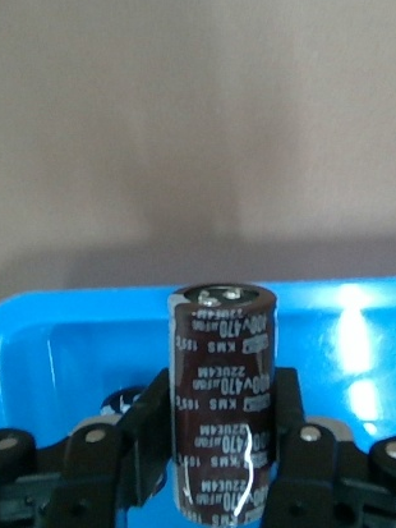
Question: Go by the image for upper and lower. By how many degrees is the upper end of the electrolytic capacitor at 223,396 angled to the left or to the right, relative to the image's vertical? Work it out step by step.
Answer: Ends: upper 224,283; lower 223,527
Result: 0°

